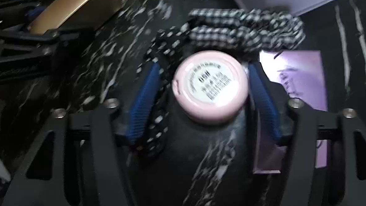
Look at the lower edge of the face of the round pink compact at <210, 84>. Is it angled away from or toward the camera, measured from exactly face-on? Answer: Toward the camera.
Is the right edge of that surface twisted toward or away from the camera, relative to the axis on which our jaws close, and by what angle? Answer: 0°.
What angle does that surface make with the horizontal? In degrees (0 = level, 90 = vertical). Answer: 3°.
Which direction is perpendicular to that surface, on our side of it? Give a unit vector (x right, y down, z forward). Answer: x=-0.10, y=-0.27, z=-0.96
